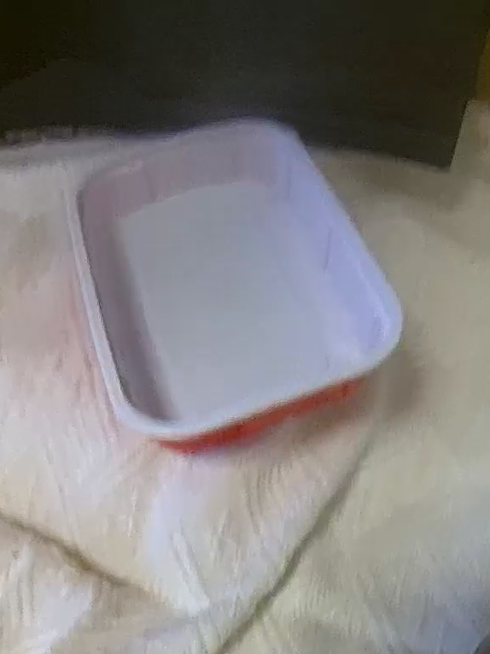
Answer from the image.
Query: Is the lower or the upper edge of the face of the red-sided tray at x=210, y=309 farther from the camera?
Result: The upper edge.
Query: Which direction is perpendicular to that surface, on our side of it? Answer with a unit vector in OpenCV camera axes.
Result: (-0.05, -0.59, -0.81)
